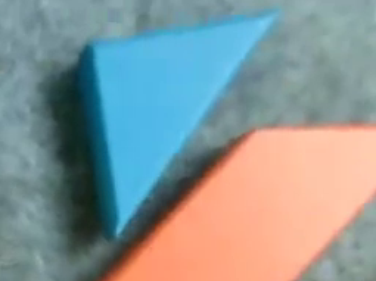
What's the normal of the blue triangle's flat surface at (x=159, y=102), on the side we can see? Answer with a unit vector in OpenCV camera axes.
(0.31, -0.14, -0.94)

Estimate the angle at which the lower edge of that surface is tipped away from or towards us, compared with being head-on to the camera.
towards us by 12°

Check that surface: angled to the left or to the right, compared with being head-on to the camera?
to the right

